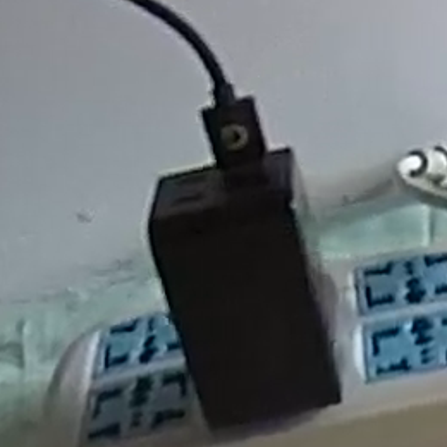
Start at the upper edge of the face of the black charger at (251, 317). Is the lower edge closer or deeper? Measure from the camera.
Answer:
deeper
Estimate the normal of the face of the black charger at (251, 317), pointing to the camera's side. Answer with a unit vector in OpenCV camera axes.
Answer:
x=-0.01, y=0.43, z=-0.90
